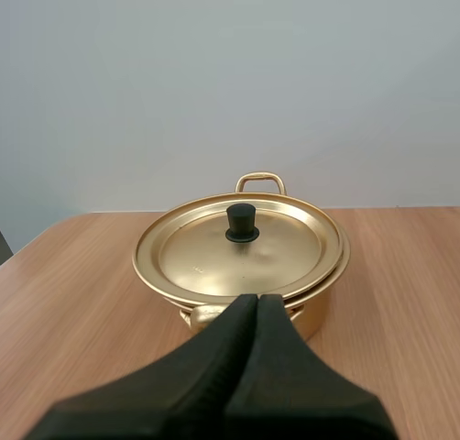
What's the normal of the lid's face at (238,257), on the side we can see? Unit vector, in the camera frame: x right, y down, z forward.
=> [-0.10, -0.89, -0.45]
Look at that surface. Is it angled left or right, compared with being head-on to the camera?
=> Left.
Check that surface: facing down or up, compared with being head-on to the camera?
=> Up.
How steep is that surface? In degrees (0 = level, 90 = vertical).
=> 2 degrees.
